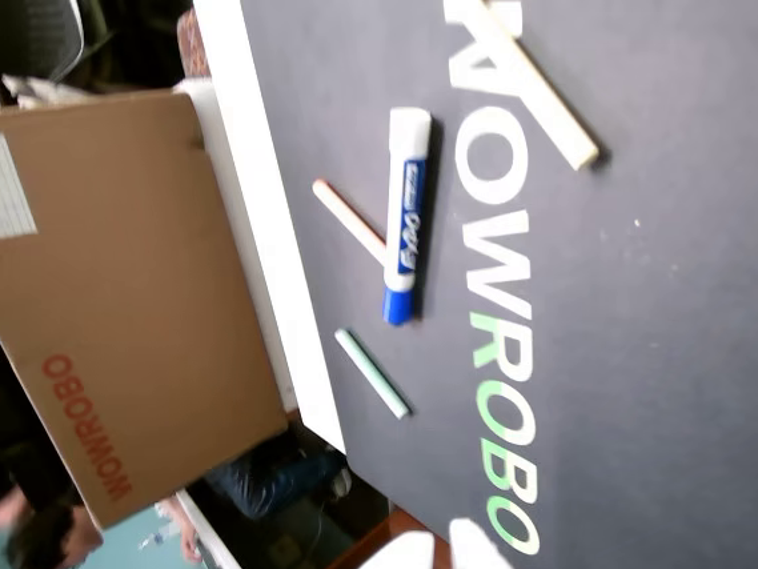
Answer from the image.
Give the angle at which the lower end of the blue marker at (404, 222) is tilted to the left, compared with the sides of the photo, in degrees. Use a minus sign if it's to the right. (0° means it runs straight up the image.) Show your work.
Ends: lower (396, 324); upper (412, 108)
Result: 4
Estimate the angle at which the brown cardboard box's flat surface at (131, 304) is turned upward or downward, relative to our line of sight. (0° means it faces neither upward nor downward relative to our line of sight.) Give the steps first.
Normal (right, down, forward): x=0.63, y=0.15, z=-0.76
Result: Down by 11 degrees.
